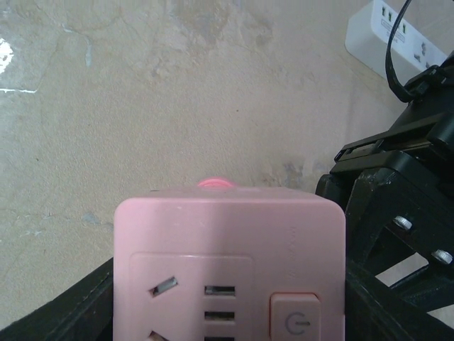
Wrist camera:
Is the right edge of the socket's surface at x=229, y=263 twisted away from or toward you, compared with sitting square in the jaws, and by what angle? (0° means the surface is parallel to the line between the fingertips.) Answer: 1° away from me
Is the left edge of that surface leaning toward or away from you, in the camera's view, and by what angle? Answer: 1° toward me
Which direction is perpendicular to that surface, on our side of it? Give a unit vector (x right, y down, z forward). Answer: x=0.01, y=-0.04, z=-1.00
